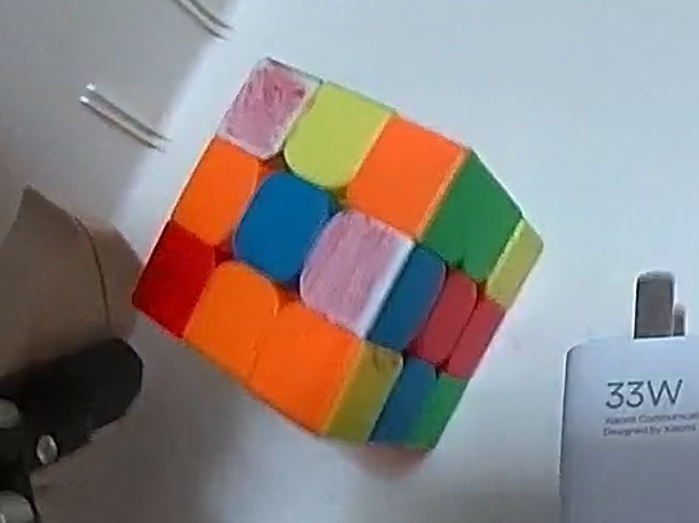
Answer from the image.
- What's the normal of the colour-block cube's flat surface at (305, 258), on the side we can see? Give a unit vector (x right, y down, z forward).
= (-0.45, -0.26, -0.86)
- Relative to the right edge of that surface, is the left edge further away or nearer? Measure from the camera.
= Further away.
